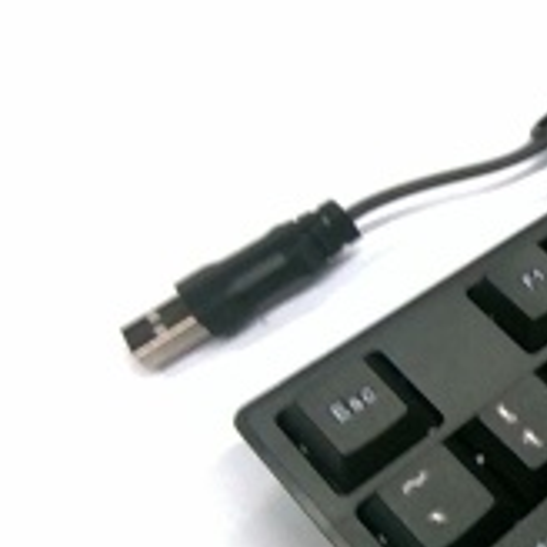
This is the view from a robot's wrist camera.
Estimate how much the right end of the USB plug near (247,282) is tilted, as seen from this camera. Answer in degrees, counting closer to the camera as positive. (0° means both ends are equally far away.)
-2

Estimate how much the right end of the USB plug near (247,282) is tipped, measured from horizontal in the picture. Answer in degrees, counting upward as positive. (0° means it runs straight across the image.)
33

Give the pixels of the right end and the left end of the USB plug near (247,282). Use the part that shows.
(347,216) and (133,357)

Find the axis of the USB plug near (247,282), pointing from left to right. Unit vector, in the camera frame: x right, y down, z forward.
(0.79, -0.61, 0.05)

